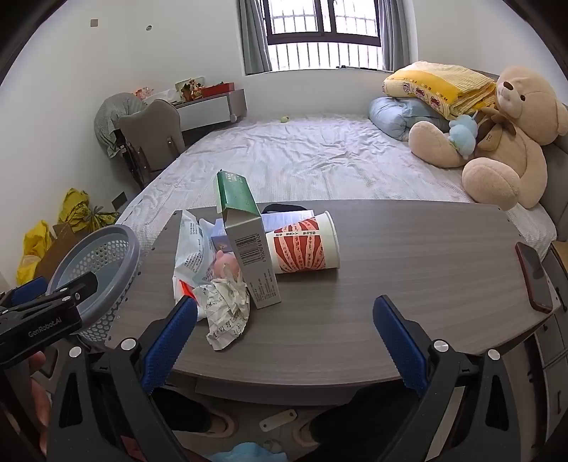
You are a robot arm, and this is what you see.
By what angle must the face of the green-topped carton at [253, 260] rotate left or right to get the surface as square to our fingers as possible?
turn it 21 deg left
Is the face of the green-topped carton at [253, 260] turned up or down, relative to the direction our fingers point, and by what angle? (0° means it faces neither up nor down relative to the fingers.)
26 deg down
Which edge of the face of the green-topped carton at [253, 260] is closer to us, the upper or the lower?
upper
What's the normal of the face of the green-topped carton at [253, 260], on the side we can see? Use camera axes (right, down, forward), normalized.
x=0.33, y=0.58, z=-0.75
